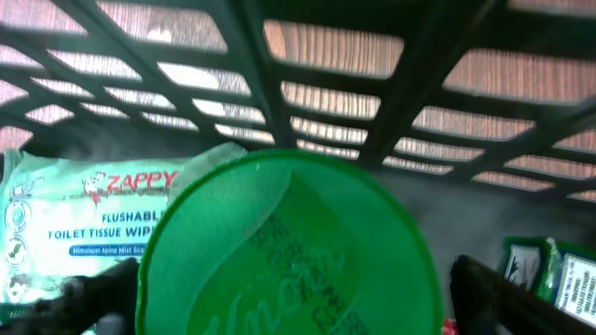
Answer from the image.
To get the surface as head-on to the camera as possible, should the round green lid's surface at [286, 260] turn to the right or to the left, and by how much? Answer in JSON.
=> {"turn": "right", "degrees": 9}
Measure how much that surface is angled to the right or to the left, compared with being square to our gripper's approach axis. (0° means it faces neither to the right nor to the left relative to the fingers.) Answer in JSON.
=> {"direction": "left", "degrees": 8}
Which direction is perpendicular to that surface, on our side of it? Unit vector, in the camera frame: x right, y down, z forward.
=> [-0.12, -0.13, -0.98]
